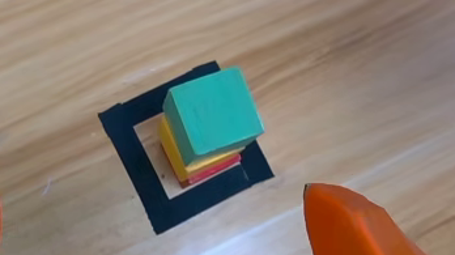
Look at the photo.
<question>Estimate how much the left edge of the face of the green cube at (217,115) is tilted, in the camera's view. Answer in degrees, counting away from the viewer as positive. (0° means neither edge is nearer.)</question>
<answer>-9</answer>
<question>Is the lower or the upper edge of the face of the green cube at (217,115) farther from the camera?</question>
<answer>The upper edge</answer>
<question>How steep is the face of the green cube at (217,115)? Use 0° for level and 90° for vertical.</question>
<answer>5 degrees</answer>
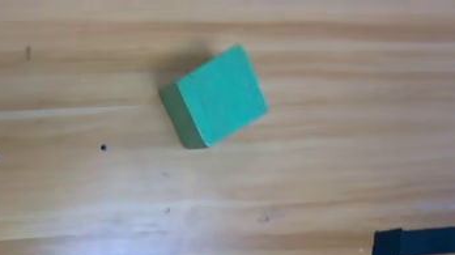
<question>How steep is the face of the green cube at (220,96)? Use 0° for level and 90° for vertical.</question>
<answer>1 degree</answer>
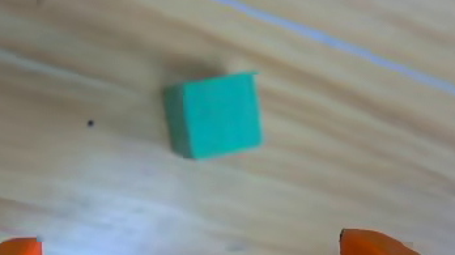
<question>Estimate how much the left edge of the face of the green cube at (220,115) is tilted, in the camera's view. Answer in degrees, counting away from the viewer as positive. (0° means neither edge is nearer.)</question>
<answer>-18</answer>
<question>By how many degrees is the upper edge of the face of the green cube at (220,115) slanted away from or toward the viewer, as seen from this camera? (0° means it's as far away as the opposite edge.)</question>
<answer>0 degrees</answer>
